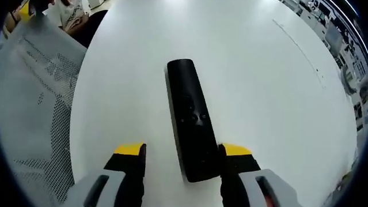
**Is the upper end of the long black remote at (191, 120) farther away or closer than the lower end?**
Farther away.

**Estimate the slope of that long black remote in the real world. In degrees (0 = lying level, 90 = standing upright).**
1 degree.

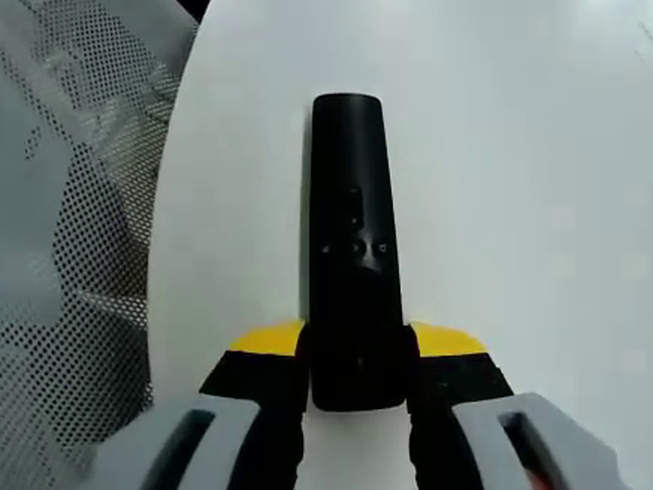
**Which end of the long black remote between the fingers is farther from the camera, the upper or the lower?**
Upper.

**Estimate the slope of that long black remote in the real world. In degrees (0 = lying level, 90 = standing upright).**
1 degree.

